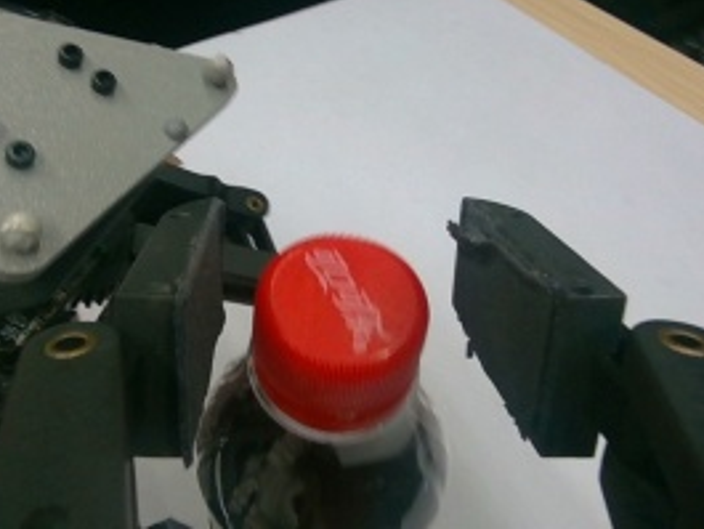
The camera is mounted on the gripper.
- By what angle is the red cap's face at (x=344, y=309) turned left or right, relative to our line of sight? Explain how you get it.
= Normal (right, down, forward): x=0.11, y=-0.60, z=-0.79
Result: Right by 7°
